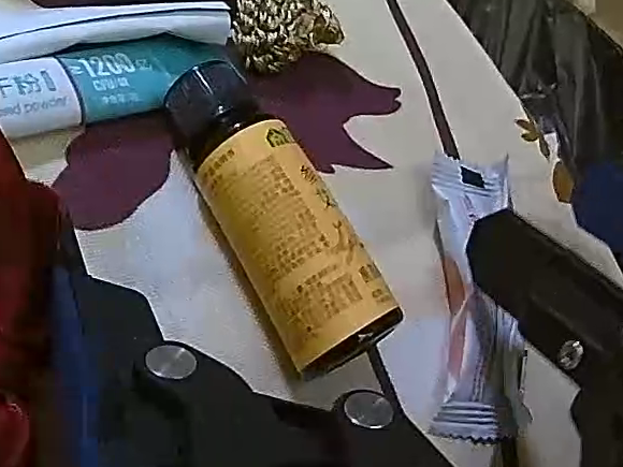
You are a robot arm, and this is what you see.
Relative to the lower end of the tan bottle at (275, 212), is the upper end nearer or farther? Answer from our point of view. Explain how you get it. Ends: upper (188, 71); lower (353, 357)
Axis, lower to upper (right, down, forward): (-0.51, -0.82, 0.26)
Result: Farther
